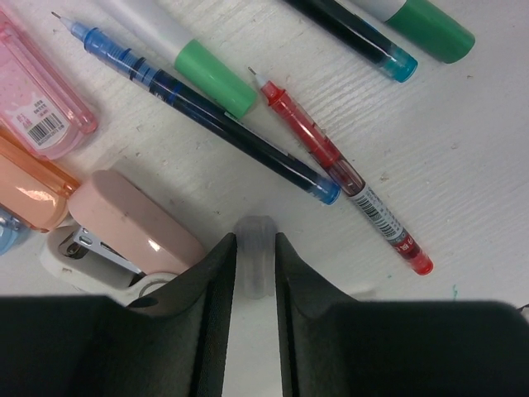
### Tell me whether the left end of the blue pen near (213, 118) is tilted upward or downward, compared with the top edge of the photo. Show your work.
Ends: left (52, 15); right (337, 198)
Result: Up

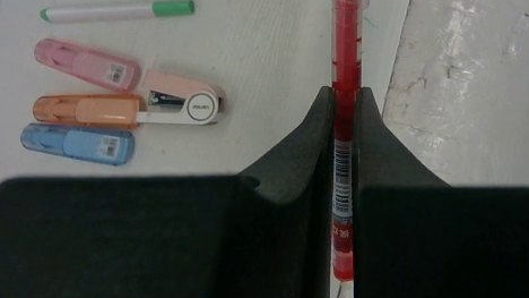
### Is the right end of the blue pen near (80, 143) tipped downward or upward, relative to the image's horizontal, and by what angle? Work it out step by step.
Ends: right (132, 151); left (21, 135)
Result: 8 deg down

